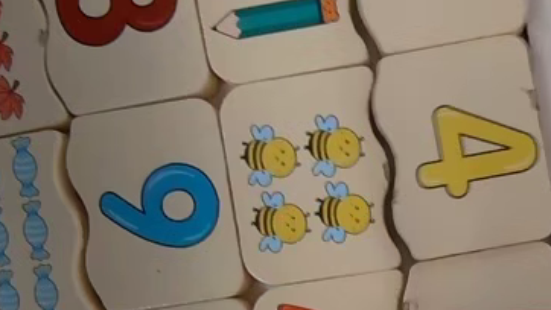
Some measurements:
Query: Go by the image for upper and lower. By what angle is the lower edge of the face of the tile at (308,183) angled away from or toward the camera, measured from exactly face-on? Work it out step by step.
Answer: Normal (right, down, forward): (-0.27, -0.17, -0.95)
Result: 8° toward
